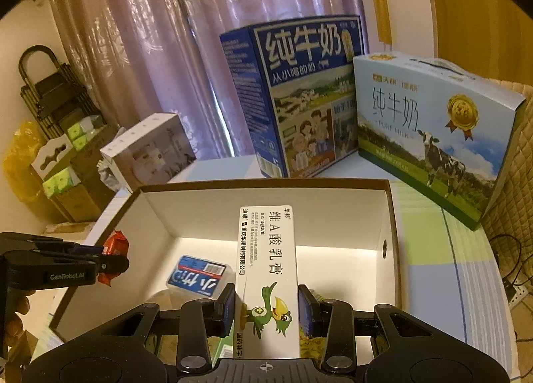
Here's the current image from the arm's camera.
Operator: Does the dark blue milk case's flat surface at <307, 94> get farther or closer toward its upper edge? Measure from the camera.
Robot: Closer.
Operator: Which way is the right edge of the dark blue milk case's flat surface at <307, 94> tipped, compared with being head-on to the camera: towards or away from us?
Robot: Away from us.
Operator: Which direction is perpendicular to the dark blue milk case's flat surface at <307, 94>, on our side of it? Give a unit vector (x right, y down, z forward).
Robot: x=0.54, y=0.43, z=-0.73
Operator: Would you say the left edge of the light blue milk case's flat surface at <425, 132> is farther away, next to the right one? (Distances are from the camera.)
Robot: Yep.
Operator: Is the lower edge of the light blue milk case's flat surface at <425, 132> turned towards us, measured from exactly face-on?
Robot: Nope.
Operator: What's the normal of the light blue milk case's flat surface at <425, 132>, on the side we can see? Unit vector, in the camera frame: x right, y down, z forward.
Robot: x=-0.85, y=0.45, z=-0.27
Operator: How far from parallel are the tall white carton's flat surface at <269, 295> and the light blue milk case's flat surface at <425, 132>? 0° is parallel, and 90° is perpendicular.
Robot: 87 deg.
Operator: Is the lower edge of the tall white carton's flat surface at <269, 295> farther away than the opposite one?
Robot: Nope.
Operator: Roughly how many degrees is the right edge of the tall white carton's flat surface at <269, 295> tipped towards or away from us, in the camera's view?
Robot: 3 deg towards us.
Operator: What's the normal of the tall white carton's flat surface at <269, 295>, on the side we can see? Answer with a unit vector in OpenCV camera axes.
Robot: x=-0.06, y=-0.68, z=-0.73
